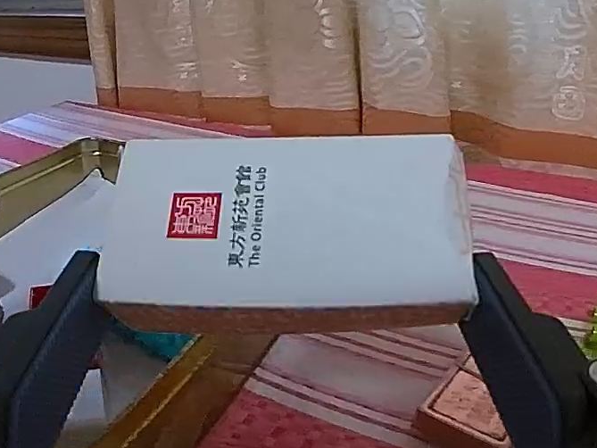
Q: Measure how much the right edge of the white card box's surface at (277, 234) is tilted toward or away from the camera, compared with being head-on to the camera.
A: 7 deg toward
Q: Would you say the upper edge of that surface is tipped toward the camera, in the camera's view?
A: no
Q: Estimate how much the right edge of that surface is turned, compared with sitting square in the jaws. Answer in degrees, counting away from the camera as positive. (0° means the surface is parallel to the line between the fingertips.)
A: -6
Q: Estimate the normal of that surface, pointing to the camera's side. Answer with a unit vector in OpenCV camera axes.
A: x=-0.08, y=-0.45, z=-0.89
